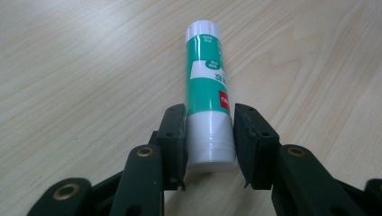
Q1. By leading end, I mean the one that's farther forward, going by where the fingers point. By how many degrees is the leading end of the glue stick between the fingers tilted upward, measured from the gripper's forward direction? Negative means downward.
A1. 45

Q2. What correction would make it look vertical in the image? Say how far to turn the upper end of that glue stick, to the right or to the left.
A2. Turn it 6 degrees right

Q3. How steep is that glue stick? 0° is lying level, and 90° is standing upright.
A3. 0 degrees

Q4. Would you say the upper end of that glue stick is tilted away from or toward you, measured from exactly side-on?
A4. Away

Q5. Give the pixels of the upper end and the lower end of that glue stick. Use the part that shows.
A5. column 199, row 20 and column 214, row 171

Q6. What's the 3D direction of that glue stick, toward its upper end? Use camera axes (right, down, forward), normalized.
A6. [-0.05, -0.89, 0.46]

